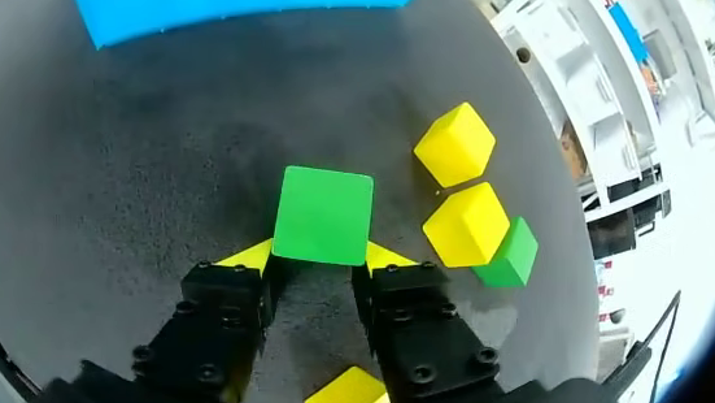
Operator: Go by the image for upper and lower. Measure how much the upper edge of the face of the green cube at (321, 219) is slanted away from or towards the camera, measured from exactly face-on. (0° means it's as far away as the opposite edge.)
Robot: 0°.
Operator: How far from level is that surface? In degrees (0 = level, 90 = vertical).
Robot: 15°.
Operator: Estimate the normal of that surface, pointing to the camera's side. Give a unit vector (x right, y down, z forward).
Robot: (0.21, -0.06, -0.98)
